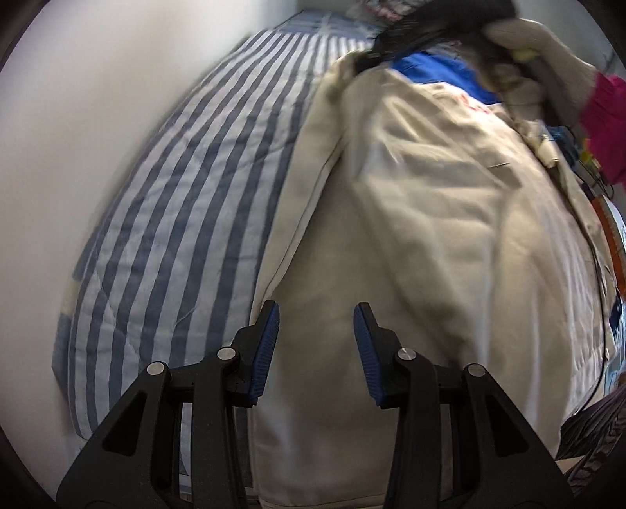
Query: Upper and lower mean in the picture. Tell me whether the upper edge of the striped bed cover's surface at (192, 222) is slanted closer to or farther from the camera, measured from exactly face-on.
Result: Farther
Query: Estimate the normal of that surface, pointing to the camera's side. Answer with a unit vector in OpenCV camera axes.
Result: x=0.20, y=-0.40, z=-0.89
